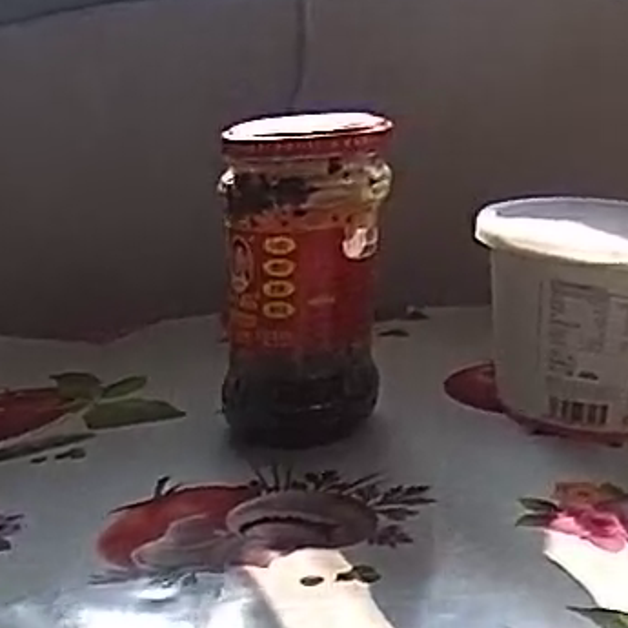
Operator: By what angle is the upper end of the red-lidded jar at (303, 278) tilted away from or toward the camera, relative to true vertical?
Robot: 1 deg away
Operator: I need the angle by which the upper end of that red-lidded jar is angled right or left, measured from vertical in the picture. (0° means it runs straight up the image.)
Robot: 1 deg right
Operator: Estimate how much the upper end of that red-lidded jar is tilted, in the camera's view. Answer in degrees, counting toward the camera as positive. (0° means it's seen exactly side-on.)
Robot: 15
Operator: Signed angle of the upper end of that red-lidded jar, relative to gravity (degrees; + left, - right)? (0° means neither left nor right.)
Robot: 0
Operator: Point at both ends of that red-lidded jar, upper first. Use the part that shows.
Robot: (309, 113) and (304, 444)
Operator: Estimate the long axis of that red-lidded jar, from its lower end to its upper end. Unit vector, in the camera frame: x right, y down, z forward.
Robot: (-0.03, -0.96, -0.29)
